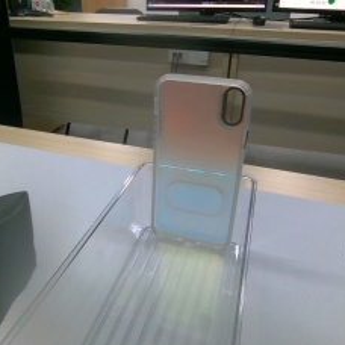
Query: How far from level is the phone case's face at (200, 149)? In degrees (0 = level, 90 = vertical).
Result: 86°
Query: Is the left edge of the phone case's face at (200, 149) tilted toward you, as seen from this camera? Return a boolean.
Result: false
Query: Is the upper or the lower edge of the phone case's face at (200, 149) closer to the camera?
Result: upper
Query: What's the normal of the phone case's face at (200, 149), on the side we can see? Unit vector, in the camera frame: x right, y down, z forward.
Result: [-0.23, 0.43, -0.88]
